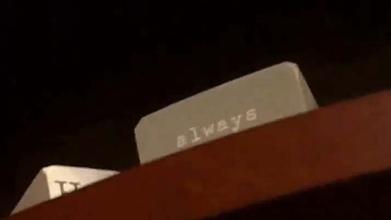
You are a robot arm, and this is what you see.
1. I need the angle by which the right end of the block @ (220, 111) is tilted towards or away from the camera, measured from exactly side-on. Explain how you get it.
Ends: right (310, 80); left (134, 145)
Axis, left to right (right, down, forward): (0.90, -0.34, -0.26)
Result: towards by 13°
